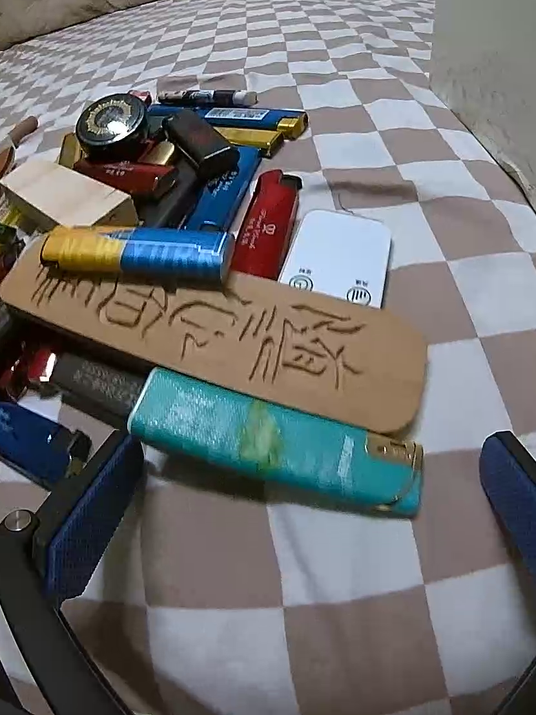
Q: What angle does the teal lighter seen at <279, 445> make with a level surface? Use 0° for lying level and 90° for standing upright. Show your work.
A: Ends: right <425, 483>; left <136, 394>
Axis, left to right (right, down, forward): x=0.95, y=0.28, z=-0.16
Up: x=-0.14, y=-0.50, z=-0.86
Result: 8 degrees
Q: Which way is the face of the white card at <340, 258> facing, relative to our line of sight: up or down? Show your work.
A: Normal (right, down, forward): x=-0.07, y=-0.48, z=-0.87
Result: Up
